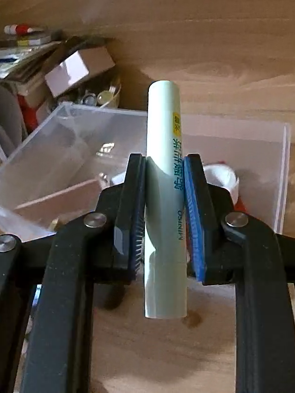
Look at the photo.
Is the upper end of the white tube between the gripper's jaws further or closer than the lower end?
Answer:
Further
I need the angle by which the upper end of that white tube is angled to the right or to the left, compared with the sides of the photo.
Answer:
1° right
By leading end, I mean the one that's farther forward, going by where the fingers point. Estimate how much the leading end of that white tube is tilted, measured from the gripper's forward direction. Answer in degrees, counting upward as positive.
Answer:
39
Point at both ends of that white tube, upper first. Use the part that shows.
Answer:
(164, 81) and (162, 318)
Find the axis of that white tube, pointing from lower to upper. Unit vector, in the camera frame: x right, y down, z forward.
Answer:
(0.03, -0.96, 0.27)
